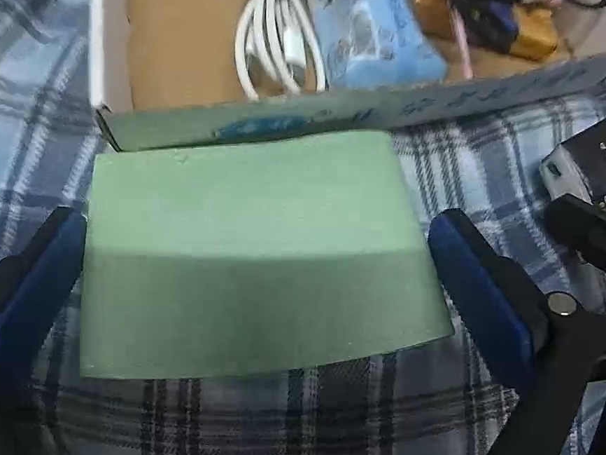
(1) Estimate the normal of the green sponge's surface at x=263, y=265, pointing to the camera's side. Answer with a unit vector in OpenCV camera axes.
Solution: [0.11, -0.38, -0.92]
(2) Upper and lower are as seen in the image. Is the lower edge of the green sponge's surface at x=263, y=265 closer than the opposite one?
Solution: yes
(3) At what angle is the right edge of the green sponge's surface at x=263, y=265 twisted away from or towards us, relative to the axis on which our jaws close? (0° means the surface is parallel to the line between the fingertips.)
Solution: away by 1 degree
